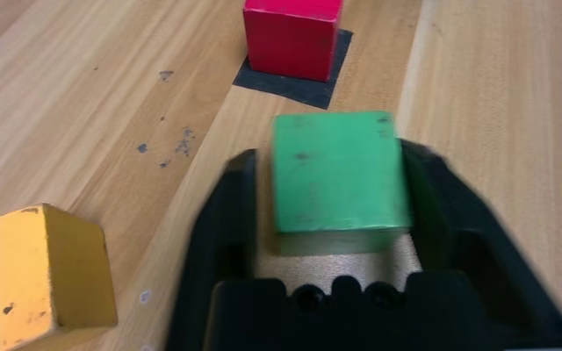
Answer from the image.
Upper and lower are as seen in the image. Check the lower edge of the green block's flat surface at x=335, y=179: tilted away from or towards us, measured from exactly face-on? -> Towards.
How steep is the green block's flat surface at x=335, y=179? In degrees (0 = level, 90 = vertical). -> 1 deg.
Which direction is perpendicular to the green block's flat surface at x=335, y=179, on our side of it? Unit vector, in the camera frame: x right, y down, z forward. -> [-0.01, -0.38, -0.93]
